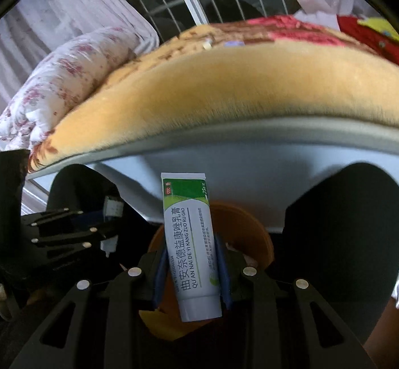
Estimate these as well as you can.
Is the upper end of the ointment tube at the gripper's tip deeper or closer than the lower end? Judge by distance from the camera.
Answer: deeper
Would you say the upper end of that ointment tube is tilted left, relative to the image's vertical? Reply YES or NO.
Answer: YES
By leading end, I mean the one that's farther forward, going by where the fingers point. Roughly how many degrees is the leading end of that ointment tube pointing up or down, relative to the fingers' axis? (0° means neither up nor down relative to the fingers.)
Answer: 45 degrees up
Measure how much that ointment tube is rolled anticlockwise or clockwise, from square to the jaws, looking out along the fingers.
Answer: 13 degrees anticlockwise
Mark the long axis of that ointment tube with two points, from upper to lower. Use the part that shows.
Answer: (x=179, y=170) and (x=203, y=320)
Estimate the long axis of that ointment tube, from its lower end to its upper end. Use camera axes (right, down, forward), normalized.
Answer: (-0.18, -0.82, 0.54)
